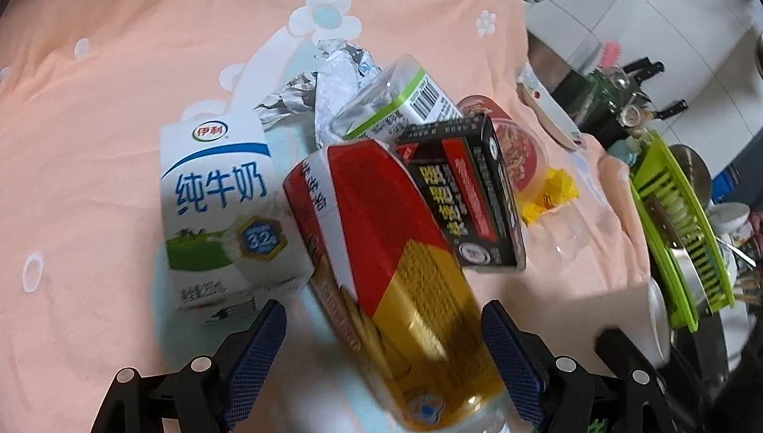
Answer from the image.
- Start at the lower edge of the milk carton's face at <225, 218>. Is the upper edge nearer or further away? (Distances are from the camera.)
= Further away
